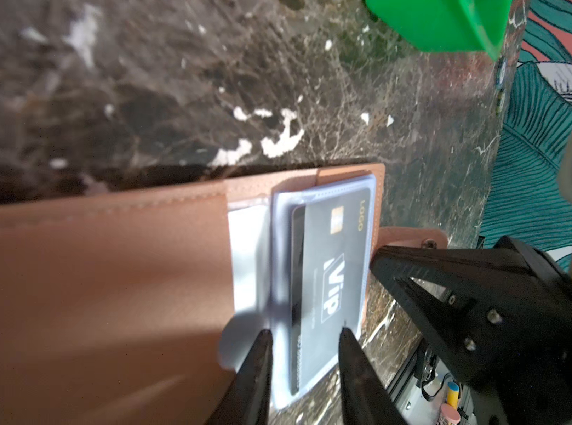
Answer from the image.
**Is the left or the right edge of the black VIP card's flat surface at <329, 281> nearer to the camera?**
Left.

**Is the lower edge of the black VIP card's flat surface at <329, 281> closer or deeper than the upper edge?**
Deeper.

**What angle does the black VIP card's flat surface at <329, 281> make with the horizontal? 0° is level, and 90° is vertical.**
1°.

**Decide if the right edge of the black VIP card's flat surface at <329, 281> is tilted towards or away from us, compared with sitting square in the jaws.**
Away.

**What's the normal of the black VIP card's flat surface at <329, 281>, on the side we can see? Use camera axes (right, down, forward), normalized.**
[0.64, 0.22, -0.74]

